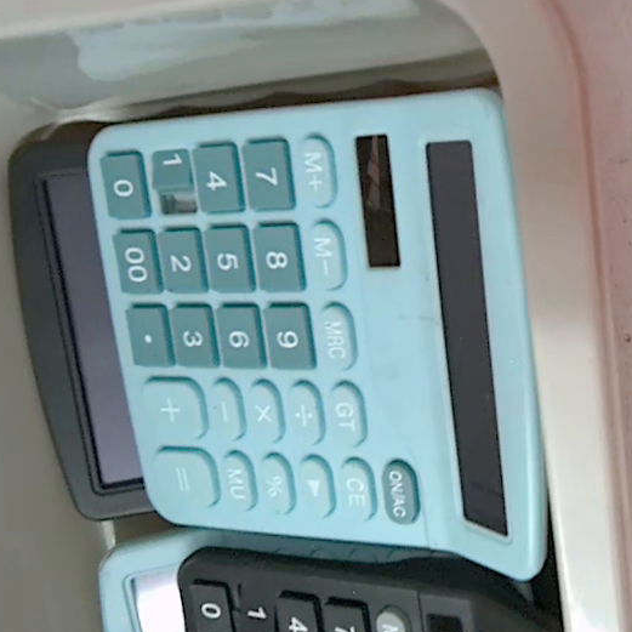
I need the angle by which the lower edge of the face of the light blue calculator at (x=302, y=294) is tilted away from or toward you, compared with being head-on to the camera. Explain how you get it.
Normal (right, down, forward): (-0.53, 0.27, -0.80)
Result: 18 degrees away from me
